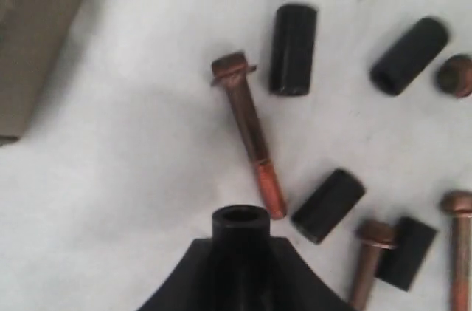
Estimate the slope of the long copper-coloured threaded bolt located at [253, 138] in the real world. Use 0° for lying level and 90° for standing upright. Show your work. Ends: lower [279, 218]; upper [226, 55]
Axis, upper to lower (right, down, forward): (0.32, 0.92, 0.24)
Up: (0.21, 0.12, -0.97)
Result: 3 deg
